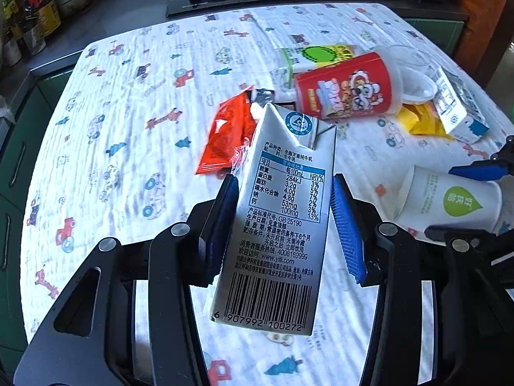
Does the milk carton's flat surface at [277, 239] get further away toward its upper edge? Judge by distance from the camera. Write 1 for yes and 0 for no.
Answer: 1
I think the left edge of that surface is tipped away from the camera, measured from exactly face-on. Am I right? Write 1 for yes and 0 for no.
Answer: 0
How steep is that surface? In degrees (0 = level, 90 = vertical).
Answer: 17°.
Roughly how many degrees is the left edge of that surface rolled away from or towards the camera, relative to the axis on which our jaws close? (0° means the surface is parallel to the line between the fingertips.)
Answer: Towards by 17°.
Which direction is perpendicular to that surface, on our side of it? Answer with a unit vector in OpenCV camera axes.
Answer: (0.21, -0.33, -0.92)
